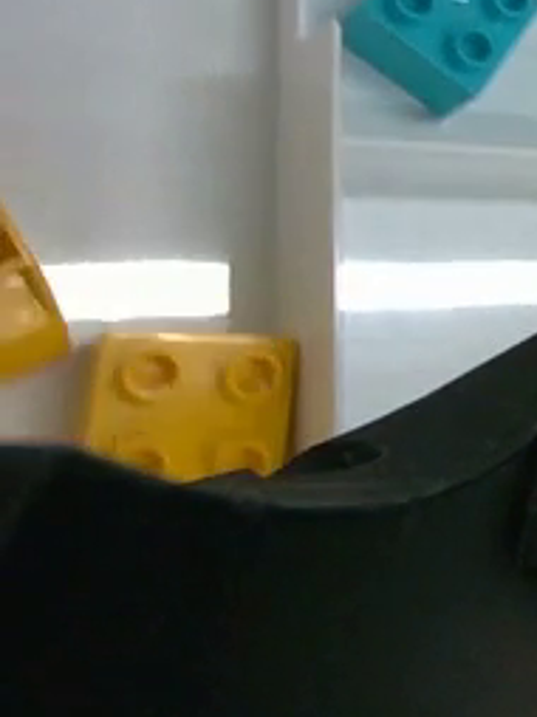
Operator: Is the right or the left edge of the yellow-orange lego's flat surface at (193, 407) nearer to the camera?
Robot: left
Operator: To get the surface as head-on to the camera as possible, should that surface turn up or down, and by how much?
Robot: turn it 3 degrees down
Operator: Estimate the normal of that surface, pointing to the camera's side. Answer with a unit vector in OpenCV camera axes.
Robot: [0.19, -0.09, -0.98]
